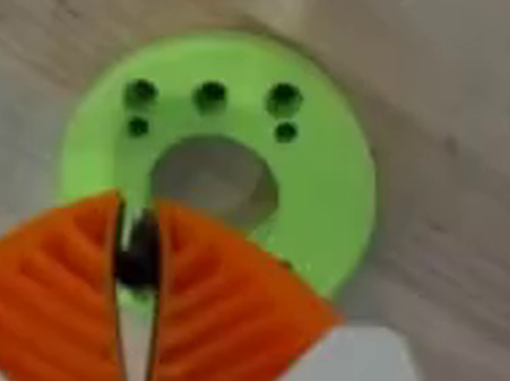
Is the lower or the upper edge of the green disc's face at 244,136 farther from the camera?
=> lower
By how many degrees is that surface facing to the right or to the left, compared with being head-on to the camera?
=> left by 2°
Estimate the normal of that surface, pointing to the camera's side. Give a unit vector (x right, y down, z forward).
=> x=-0.03, y=0.35, z=-0.94
